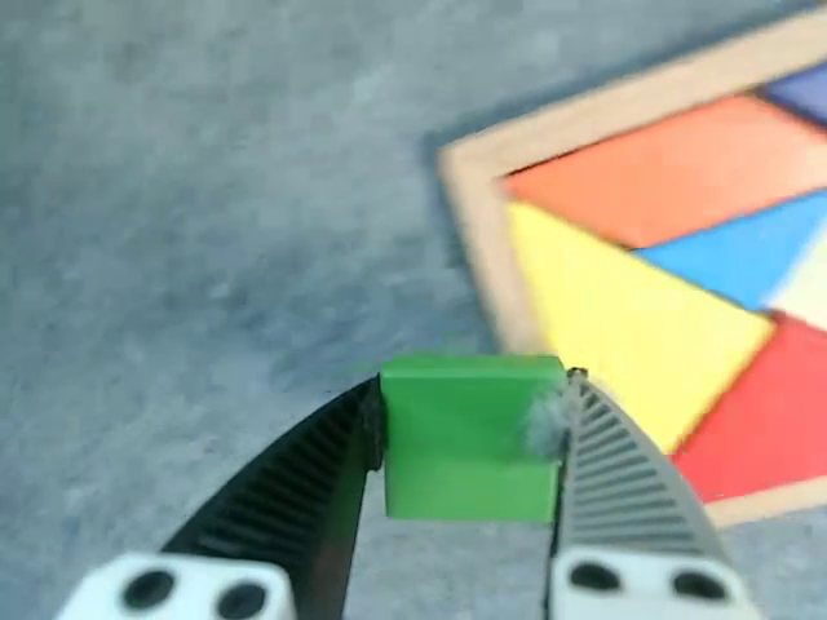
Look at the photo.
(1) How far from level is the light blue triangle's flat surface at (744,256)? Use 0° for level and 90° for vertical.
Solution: 0°
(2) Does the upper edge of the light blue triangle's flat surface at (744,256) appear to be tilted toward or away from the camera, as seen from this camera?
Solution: Toward the camera
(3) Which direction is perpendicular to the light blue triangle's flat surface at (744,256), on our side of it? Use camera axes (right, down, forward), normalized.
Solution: x=-0.07, y=0.38, z=-0.92
